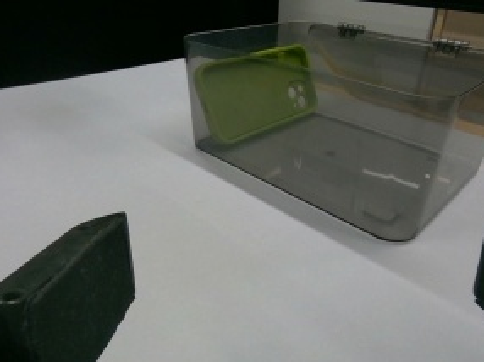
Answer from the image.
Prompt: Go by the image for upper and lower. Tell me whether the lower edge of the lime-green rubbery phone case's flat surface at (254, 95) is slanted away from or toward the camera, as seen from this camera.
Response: away

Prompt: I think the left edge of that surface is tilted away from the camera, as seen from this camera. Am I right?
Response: yes

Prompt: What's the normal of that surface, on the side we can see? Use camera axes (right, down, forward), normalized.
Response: x=-0.72, y=0.37, z=-0.58

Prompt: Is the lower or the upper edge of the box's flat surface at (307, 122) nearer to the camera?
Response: upper

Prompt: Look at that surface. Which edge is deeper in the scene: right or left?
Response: left

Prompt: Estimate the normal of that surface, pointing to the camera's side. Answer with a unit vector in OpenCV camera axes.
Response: x=-0.71, y=0.37, z=-0.60

